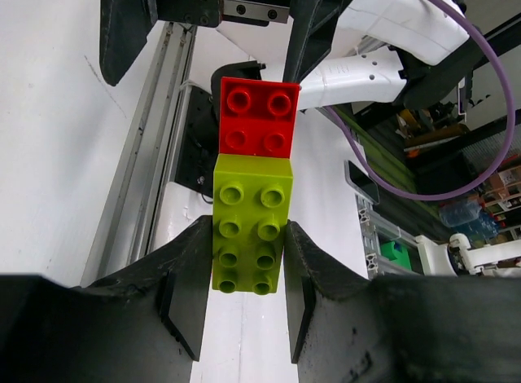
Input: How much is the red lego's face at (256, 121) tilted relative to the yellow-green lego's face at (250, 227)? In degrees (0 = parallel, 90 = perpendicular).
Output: 2°
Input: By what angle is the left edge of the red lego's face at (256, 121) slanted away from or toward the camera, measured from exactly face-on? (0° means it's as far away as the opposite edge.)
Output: away by 3°
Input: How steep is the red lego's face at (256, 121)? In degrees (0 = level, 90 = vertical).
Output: 66°
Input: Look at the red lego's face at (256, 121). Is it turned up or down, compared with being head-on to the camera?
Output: down
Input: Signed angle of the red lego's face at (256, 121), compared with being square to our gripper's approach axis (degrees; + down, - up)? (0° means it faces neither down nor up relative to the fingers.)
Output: -28
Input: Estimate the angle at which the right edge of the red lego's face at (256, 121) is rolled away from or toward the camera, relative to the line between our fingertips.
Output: toward by 2°
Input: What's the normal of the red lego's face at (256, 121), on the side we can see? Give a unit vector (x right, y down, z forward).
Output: [-0.04, 0.38, -0.92]
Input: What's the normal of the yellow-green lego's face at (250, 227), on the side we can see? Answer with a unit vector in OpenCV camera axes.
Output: [-0.02, 0.37, -0.93]
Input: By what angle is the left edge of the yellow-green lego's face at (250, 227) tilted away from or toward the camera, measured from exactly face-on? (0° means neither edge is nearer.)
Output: away by 3°
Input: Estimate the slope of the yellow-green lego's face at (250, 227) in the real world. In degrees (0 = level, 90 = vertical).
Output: 65°
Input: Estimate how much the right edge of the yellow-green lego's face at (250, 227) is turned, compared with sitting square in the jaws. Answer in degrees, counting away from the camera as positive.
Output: -1
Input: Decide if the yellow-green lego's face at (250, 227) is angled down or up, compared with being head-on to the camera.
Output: down
